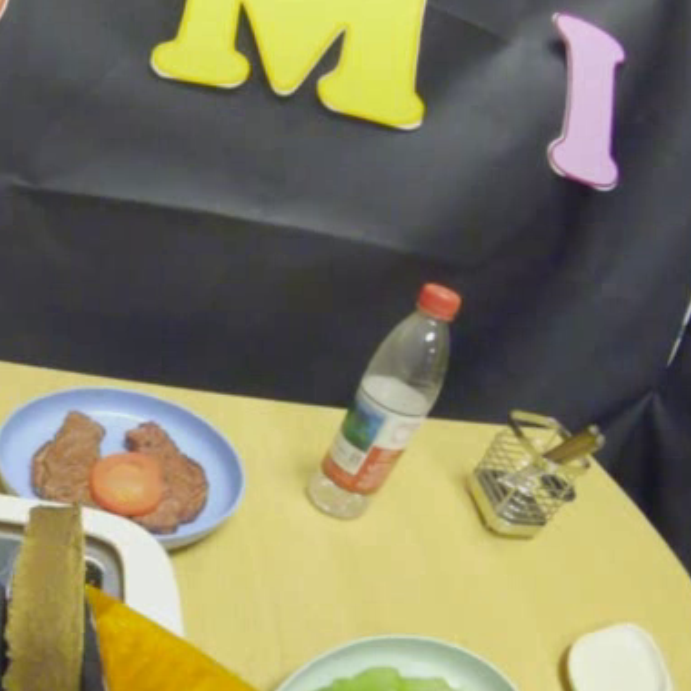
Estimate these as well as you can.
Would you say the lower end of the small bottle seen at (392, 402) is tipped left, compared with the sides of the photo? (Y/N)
Y
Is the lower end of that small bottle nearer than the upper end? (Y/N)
N
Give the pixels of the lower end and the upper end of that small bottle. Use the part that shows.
(325, 512) and (446, 287)
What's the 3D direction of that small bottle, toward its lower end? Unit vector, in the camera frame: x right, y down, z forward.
[-0.38, 0.90, 0.23]
